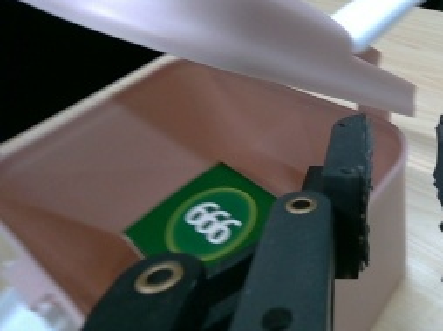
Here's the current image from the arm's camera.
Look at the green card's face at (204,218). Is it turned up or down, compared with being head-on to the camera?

up

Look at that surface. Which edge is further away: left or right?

the left edge

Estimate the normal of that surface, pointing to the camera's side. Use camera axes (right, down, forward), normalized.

x=-0.32, y=-0.69, z=-0.65

